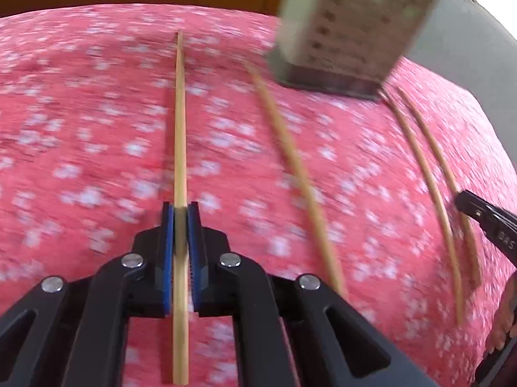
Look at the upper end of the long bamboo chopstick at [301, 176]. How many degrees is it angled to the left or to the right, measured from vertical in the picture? left by 21 degrees
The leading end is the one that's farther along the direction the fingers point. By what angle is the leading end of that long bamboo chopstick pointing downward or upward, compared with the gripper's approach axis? up by 38 degrees
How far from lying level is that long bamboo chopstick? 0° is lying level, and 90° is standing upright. 0 degrees
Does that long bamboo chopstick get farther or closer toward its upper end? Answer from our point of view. farther
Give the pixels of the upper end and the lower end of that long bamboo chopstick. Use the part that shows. [246, 60] and [339, 298]
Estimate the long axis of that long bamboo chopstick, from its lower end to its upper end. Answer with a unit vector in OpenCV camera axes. [-0.27, -0.88, 0.38]
